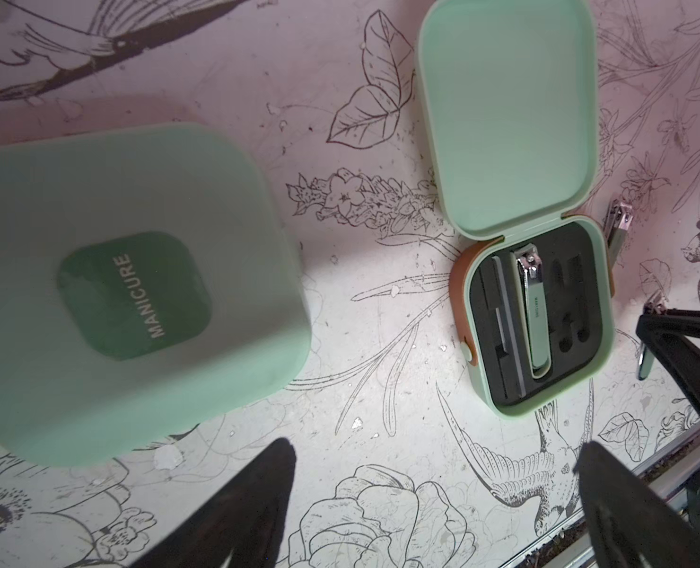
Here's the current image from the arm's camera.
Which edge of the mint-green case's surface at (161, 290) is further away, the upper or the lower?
lower
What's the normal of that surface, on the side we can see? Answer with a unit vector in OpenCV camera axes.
(0.11, 0.16, -0.98)
